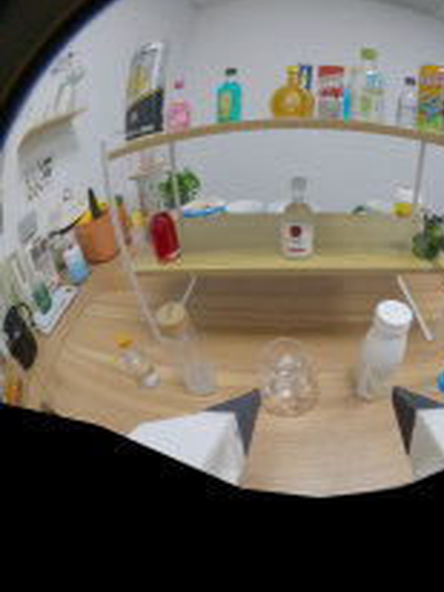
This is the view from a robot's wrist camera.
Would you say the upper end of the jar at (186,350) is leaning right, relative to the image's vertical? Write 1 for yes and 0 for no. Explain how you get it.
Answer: Ends: upper (167,305); lower (209,393)
Result: 0
